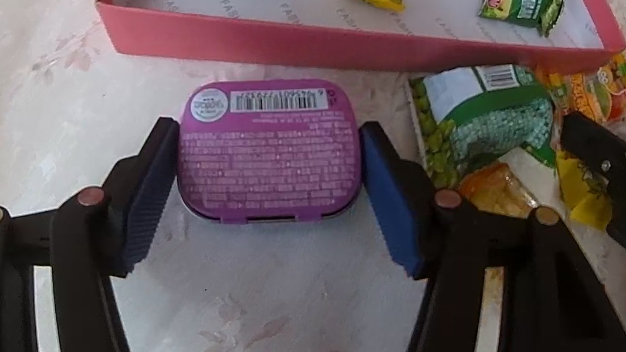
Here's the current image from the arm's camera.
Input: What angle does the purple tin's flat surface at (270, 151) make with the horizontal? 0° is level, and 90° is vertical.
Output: 7°.
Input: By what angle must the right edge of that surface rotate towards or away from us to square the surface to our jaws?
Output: Turn it 3° away from us.
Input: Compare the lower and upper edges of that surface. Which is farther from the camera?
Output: Upper.
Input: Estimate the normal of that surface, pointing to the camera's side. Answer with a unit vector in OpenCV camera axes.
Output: (0.08, -0.21, -0.97)
